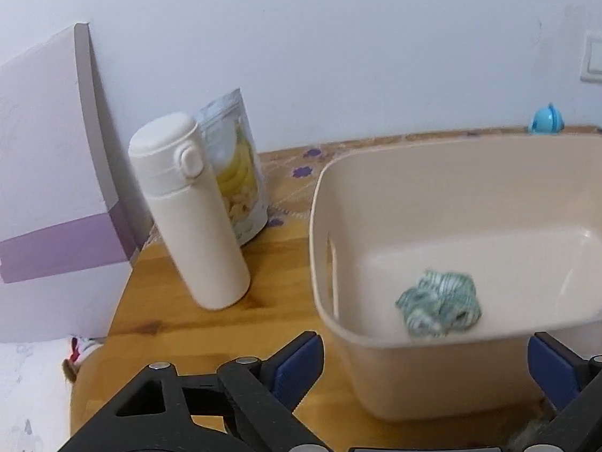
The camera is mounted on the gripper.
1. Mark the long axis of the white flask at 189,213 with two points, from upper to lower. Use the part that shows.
156,119 and 230,304
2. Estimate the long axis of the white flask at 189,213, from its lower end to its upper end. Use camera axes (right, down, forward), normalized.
x=-0.19, y=-0.77, z=-0.61
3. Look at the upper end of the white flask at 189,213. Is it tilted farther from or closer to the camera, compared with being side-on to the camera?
closer to the camera
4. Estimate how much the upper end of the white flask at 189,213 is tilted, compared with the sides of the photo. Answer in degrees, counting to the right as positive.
-22
